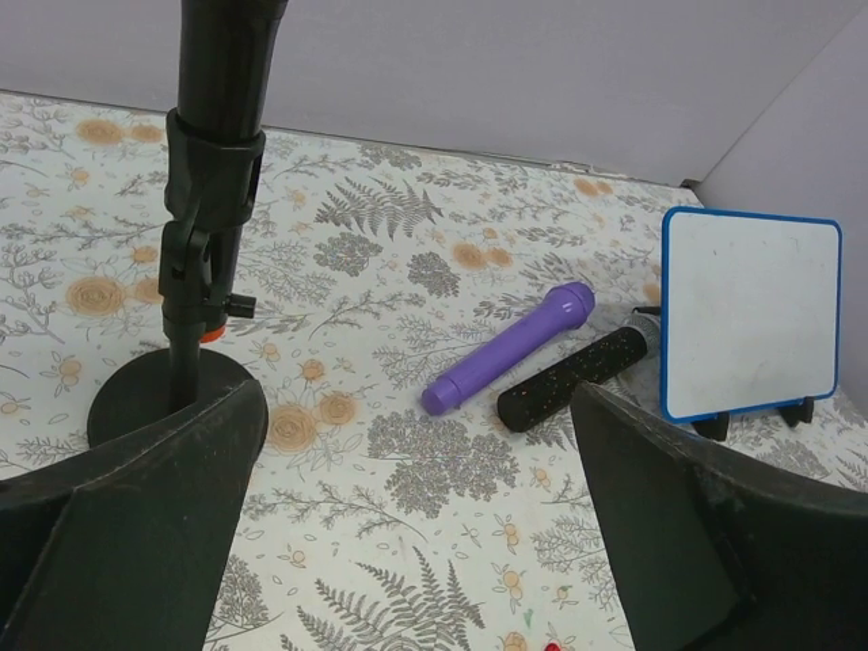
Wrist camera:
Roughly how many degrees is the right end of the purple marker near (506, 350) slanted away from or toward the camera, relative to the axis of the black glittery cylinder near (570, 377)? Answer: 0 deg
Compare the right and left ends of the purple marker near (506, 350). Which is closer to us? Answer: the left end
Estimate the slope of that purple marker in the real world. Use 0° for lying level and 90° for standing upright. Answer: 3 deg
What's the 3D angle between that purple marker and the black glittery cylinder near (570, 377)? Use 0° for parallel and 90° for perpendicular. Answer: 7 deg
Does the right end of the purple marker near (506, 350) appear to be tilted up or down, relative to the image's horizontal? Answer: up
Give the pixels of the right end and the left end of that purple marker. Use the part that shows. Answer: (590, 289) and (424, 408)
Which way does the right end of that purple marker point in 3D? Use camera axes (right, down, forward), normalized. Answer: [0.69, -0.41, 0.59]
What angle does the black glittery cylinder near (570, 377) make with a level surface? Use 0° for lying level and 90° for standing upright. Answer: 1 deg
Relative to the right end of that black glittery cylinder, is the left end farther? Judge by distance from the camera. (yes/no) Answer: no
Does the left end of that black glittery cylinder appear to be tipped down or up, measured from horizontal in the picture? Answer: down
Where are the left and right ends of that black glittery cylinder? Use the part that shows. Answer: (501, 419) and (642, 333)
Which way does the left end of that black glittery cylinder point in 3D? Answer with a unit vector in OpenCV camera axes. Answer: [-0.75, 0.31, -0.59]
